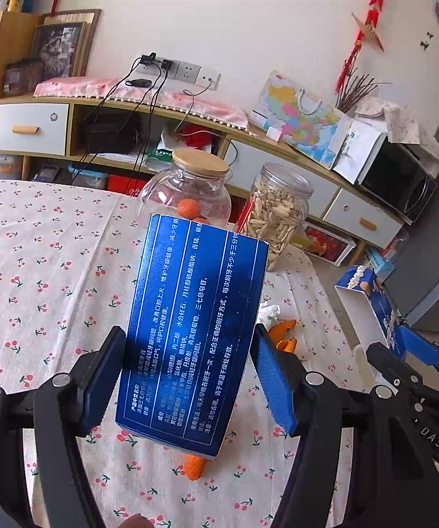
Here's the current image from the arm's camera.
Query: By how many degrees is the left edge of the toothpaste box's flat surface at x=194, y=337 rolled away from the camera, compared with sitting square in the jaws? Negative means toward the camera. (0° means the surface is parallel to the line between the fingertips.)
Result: 6
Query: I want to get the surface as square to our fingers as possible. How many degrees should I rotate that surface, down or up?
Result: Turn it down by 22 degrees
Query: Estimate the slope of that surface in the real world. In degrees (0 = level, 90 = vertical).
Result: 44 degrees
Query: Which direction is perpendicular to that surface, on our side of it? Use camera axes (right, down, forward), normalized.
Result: [0.03, -0.13, -0.99]
